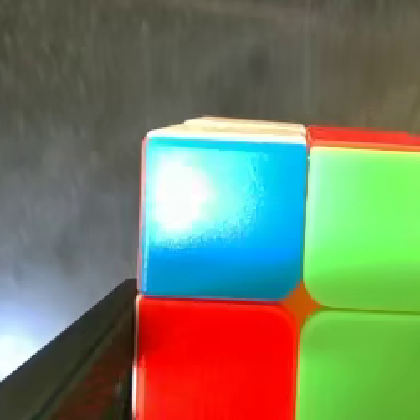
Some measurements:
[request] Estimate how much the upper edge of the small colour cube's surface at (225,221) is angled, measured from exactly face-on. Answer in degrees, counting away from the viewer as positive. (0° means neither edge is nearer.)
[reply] -8
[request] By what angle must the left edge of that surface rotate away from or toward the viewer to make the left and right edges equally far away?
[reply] turn it 7° toward the viewer
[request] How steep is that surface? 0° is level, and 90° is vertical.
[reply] 11°
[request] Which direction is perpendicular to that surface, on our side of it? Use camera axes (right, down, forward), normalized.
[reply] (-0.14, 0.12, -0.98)
